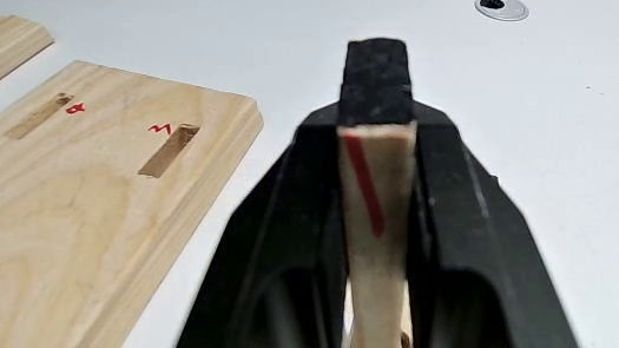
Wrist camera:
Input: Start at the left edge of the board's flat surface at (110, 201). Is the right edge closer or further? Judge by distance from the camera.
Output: Closer
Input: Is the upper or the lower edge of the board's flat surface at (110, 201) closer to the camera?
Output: The lower edge
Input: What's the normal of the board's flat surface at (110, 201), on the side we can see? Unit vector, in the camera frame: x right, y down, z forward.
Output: (-0.07, -0.57, -0.82)
